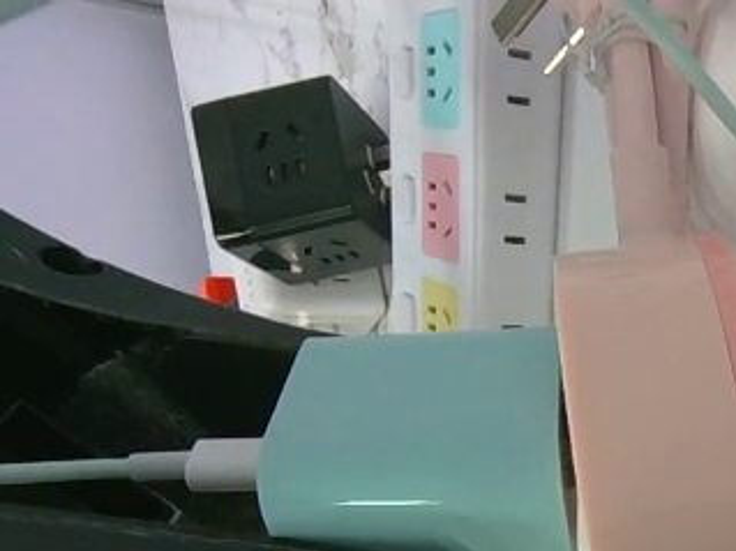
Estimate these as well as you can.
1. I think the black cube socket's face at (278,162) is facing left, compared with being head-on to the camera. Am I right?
yep
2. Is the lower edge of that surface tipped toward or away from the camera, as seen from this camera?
toward the camera
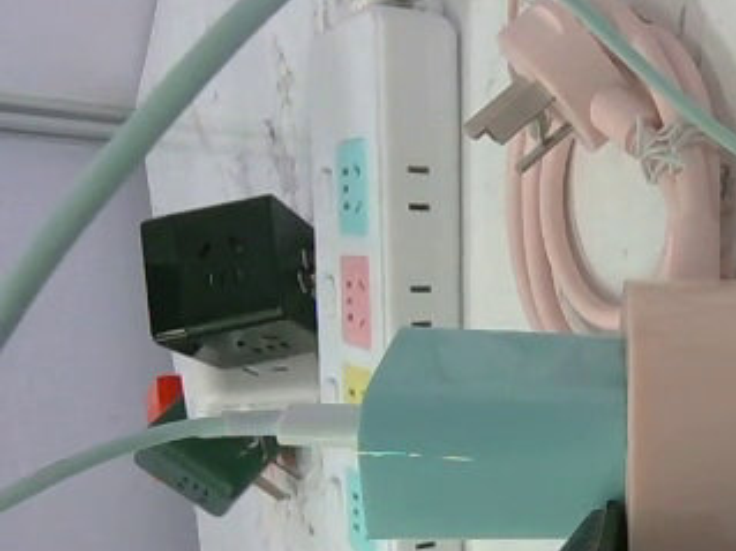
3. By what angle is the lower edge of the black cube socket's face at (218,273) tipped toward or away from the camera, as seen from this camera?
20° toward the camera
